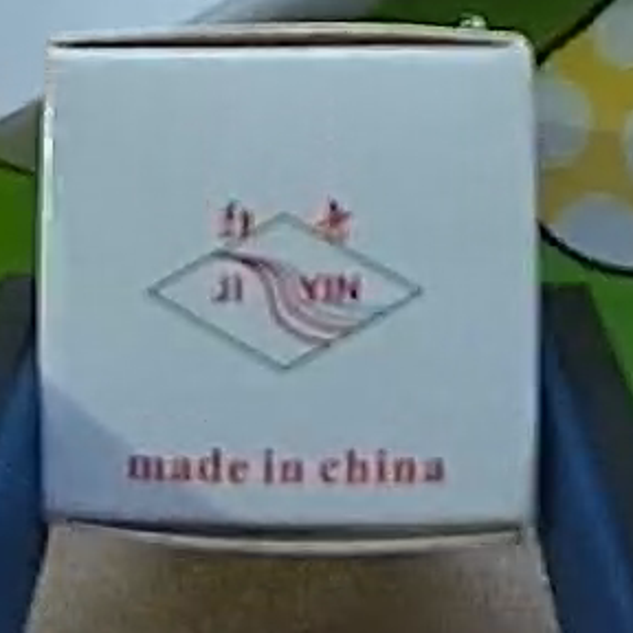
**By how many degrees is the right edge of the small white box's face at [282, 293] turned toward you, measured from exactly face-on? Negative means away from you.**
7

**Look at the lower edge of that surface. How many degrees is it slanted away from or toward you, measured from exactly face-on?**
1 degree toward

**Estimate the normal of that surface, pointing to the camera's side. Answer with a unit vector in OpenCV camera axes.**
[-0.09, -0.01, -1.00]

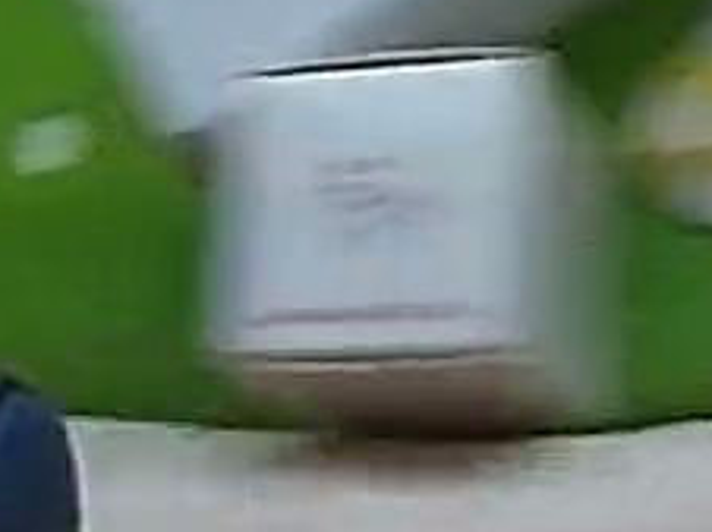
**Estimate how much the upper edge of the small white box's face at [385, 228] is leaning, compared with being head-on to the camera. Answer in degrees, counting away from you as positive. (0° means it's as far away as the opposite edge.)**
21

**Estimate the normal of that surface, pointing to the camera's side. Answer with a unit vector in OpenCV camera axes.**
[-0.40, -0.32, -0.86]

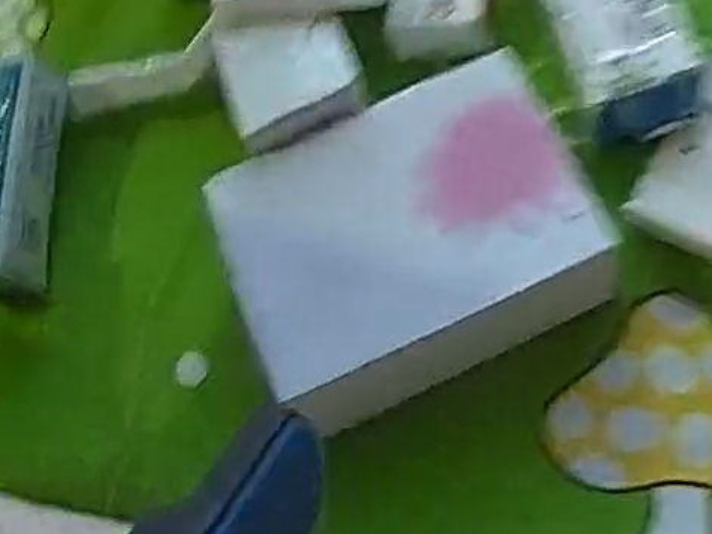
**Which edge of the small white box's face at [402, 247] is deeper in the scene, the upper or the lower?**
upper

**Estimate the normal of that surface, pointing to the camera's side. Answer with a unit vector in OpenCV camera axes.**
[-0.25, -0.41, -0.88]

